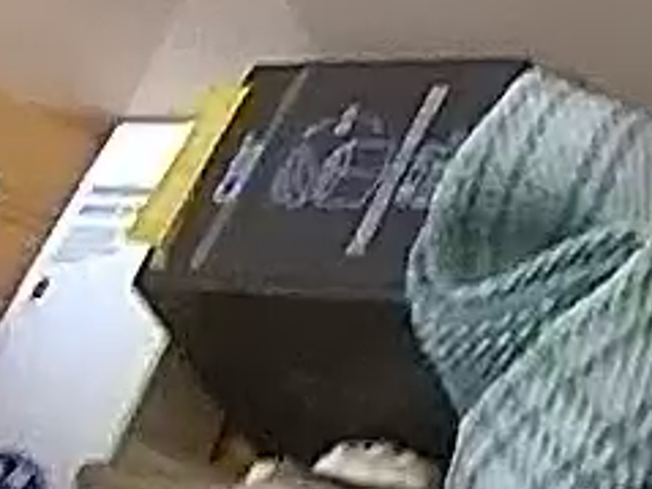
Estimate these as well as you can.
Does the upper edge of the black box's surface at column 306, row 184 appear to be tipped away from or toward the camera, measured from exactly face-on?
Away from the camera
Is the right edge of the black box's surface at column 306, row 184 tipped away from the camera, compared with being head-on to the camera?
No
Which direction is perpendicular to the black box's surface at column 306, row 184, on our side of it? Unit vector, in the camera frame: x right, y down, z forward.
(-0.46, -0.64, -0.62)
